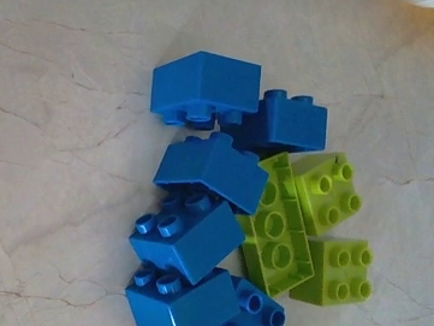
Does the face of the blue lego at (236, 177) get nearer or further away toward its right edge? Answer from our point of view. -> further away
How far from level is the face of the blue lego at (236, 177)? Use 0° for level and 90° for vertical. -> 2 degrees
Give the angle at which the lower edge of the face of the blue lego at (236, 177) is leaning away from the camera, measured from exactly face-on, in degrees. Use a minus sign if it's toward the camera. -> -2
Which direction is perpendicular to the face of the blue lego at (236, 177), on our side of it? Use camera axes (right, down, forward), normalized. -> [0.65, -0.05, -0.76]
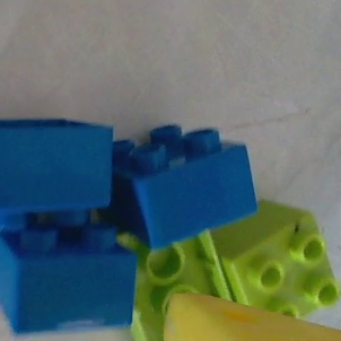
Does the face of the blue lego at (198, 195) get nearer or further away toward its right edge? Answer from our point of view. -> further away
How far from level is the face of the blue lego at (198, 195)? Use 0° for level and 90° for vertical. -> 4 degrees
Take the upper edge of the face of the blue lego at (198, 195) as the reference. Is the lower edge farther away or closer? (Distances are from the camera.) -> farther away
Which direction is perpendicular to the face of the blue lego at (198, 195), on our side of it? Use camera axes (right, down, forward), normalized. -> [0.54, 0.11, -0.84]
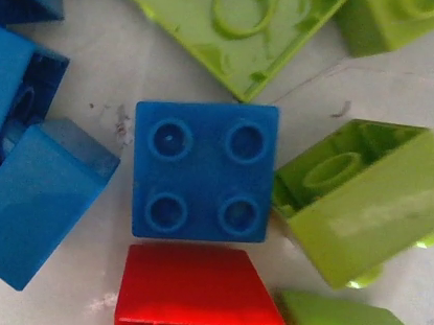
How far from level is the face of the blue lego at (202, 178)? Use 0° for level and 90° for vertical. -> 2 degrees
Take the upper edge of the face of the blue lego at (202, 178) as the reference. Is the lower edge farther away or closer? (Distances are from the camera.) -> farther away
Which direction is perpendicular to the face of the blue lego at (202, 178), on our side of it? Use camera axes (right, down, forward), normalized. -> [0.14, 0.13, -0.98]
